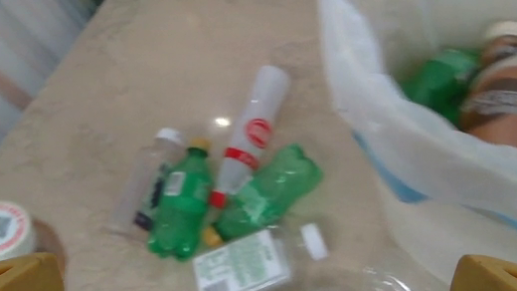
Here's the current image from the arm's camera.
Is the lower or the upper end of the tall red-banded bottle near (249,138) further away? upper
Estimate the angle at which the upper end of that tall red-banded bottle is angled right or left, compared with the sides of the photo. right by 23 degrees
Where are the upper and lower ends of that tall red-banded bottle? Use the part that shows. (280,68) and (219,209)
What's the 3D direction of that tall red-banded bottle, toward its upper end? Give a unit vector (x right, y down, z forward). [0.38, -0.89, 0.24]
